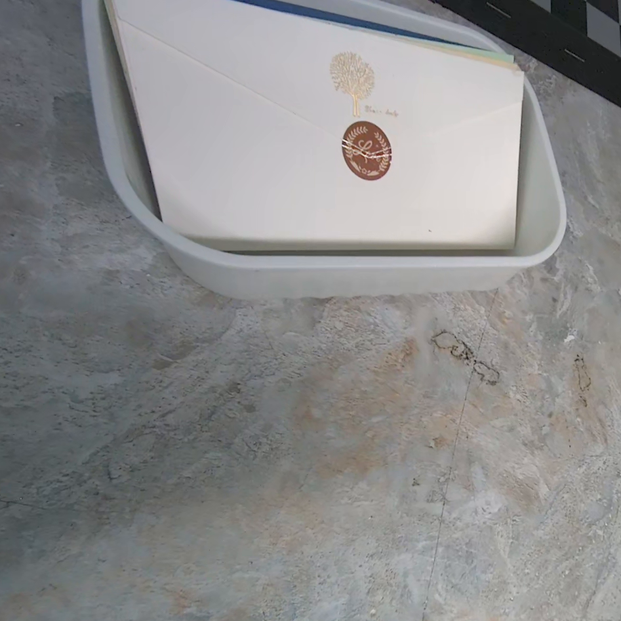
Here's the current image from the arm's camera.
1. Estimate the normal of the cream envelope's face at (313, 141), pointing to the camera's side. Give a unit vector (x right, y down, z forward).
x=0.11, y=0.22, z=-0.97
